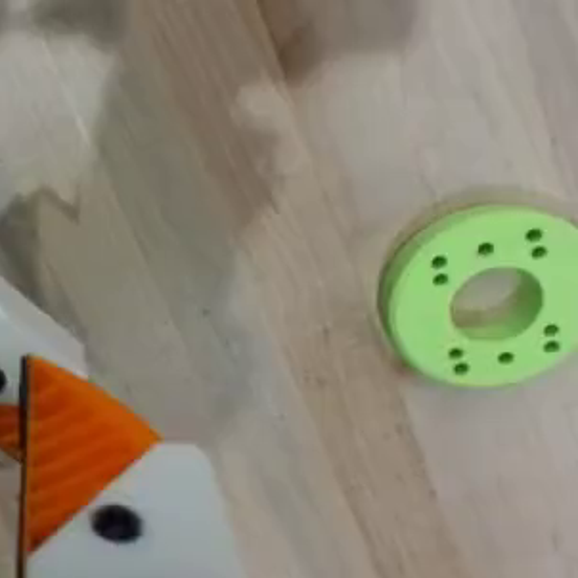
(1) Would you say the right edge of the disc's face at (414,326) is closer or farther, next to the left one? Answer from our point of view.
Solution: Farther
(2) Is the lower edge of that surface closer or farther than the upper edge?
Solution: Farther
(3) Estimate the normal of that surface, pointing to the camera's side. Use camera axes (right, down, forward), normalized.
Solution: [0.20, 0.30, -0.93]
